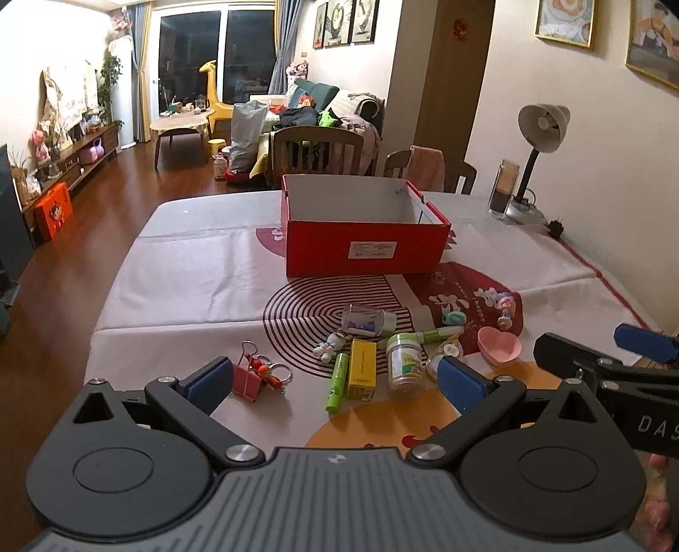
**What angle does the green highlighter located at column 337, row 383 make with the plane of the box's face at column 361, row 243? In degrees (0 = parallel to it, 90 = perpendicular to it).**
69°.

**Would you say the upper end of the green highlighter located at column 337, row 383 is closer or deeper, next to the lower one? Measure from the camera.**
Deeper.

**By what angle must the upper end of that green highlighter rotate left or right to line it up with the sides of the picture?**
Turn it left by 11°.

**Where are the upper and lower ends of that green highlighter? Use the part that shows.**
column 343, row 353 and column 331, row 413

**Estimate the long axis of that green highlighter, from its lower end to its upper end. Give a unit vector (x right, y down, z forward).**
x=0.15, y=-0.57, z=0.81

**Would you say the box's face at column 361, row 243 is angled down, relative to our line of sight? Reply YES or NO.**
YES

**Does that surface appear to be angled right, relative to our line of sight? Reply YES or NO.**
YES

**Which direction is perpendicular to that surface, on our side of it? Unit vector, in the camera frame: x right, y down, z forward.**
x=0.18, y=0.66, z=-0.72

